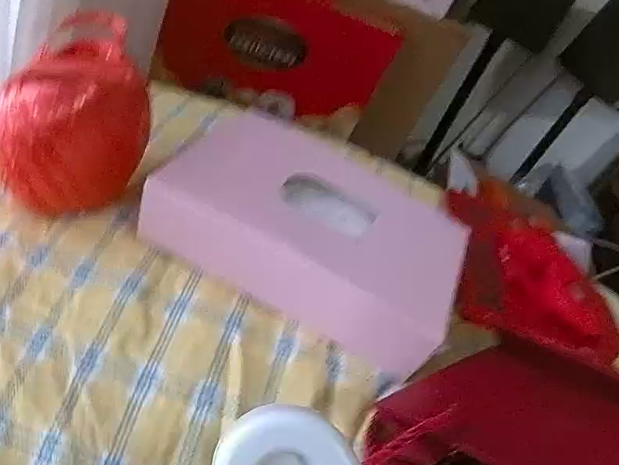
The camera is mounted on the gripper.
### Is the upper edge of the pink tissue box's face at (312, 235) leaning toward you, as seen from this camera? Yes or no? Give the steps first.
Normal (right, down, forward): (0.35, -0.72, -0.60)
Result: No.

